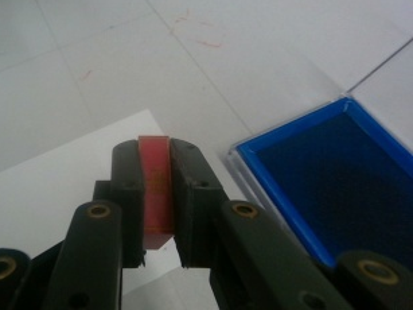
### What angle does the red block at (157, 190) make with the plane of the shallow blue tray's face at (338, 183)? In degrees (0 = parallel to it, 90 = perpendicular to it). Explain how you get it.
Ends: lower (161, 248); upper (154, 136)
Axis, upper to lower (right, down, forward): x=0.14, y=0.87, z=-0.47
Other normal: x=0.16, y=-0.44, z=-0.88
Result: 3°

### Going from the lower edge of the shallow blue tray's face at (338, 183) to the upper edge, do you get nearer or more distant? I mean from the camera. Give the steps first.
Normal (right, down, forward): x=0.16, y=-0.44, z=-0.88
Result: more distant

